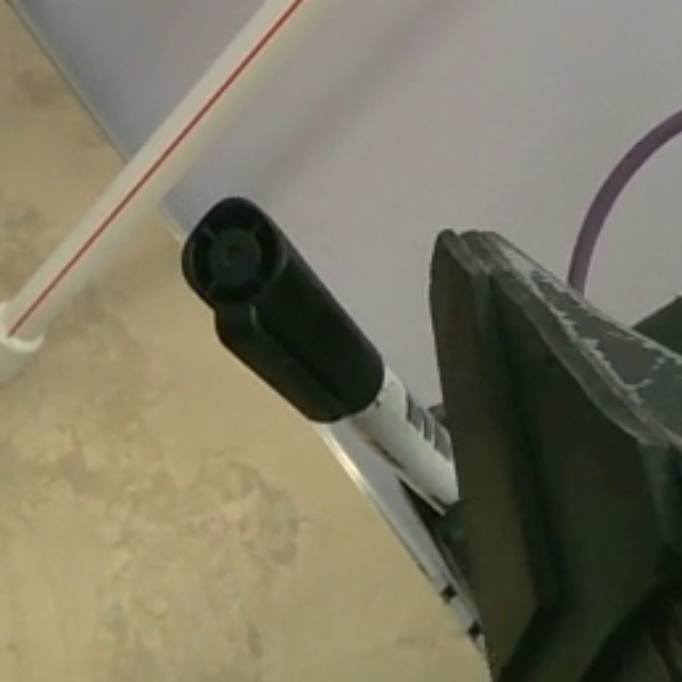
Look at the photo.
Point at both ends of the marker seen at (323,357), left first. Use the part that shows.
(192,227) and (462,495)

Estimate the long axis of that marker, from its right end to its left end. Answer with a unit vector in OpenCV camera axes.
[-0.36, -0.38, -0.85]

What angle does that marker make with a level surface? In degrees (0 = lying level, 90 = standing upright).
26 deg

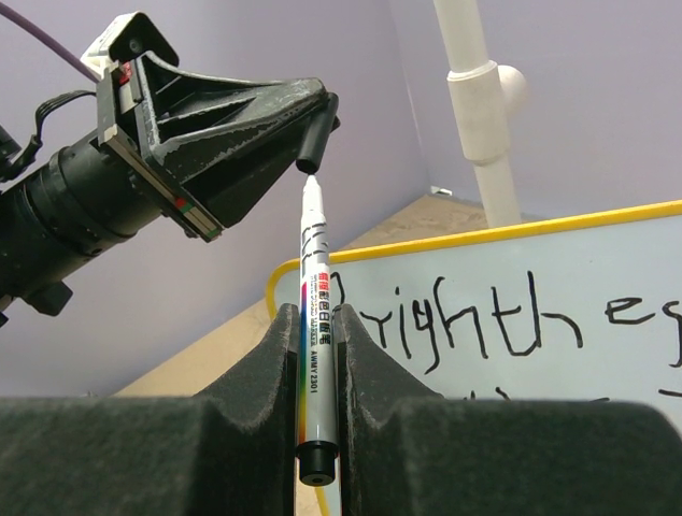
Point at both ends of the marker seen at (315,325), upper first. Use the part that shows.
(312,175) and (318,486)

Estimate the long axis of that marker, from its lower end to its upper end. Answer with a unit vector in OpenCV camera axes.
[-0.06, -0.56, 0.83]

